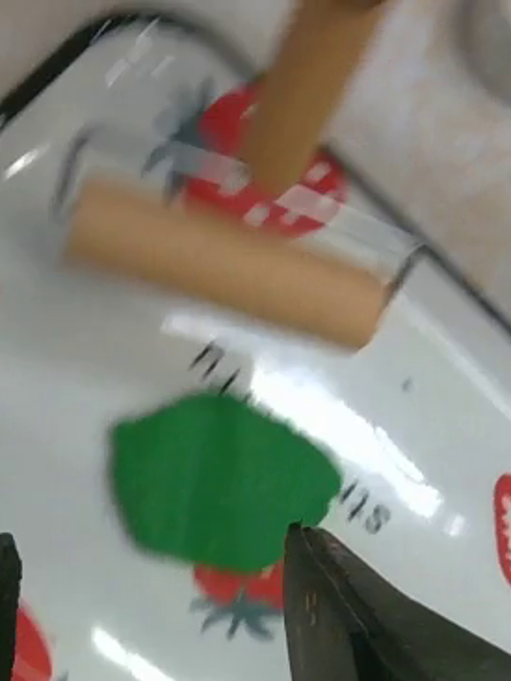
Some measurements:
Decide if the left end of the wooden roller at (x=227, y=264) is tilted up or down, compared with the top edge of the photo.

Up

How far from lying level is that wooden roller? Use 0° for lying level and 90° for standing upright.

0°

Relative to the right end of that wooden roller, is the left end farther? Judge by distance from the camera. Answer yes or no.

No

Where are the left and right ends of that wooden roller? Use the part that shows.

(x=75, y=210) and (x=380, y=319)

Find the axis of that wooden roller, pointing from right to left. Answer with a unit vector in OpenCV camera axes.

x=-0.92, y=-0.32, z=-0.22

